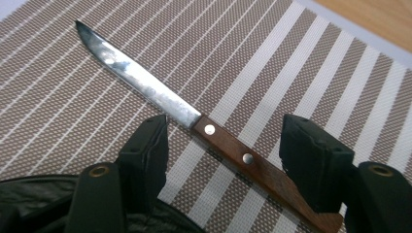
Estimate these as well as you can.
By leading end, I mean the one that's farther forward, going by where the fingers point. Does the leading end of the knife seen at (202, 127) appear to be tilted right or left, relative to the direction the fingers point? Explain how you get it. Ends: left (73, 25); right (336, 232)
Axis, right to left (right, down, forward): (-0.78, -0.60, 0.15)
Fingers: (-0.01, -0.31, 0.95)
Result: left
